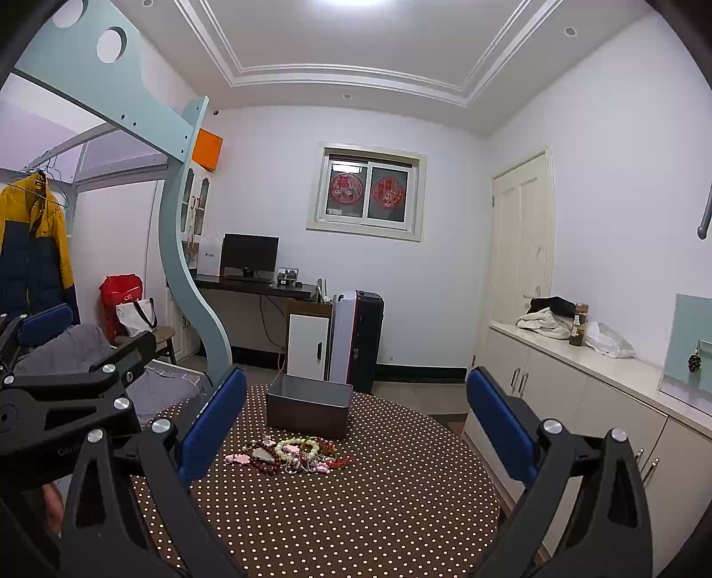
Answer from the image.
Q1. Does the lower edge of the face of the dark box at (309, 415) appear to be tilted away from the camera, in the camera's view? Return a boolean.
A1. True

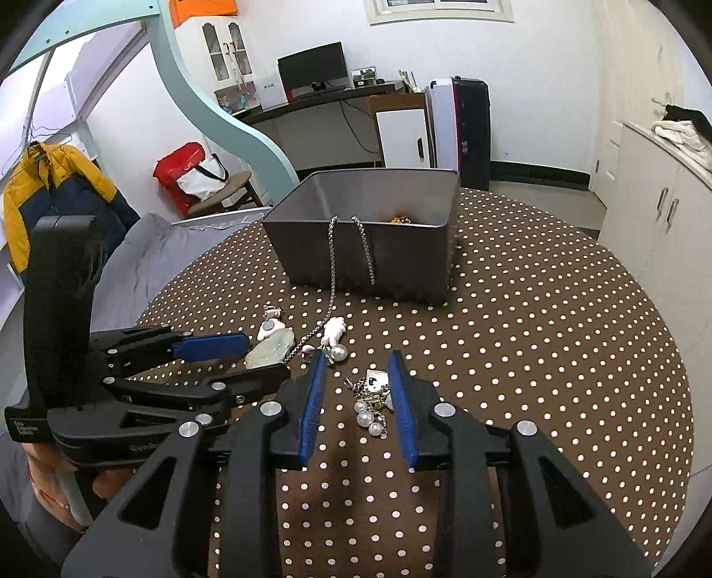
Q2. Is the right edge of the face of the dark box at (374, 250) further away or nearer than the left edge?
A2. Nearer.

